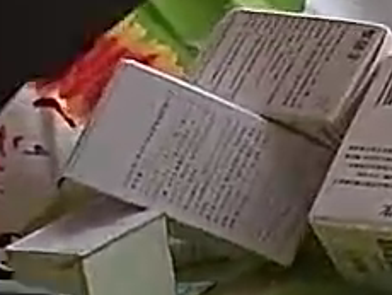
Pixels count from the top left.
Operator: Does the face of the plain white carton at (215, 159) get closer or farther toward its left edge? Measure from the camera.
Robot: closer
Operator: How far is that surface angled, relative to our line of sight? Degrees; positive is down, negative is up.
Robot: -7
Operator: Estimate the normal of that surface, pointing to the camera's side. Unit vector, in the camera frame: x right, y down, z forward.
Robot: [0.24, -0.14, -0.96]
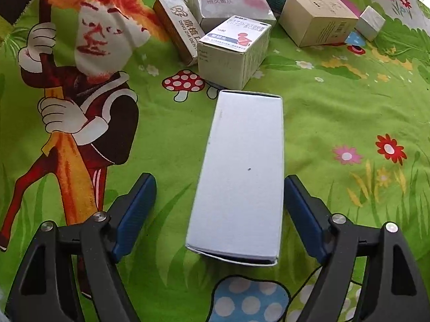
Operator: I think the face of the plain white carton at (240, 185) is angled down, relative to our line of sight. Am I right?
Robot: no
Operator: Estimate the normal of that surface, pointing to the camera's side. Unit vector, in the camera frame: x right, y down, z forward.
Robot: [-0.04, -0.44, -0.90]
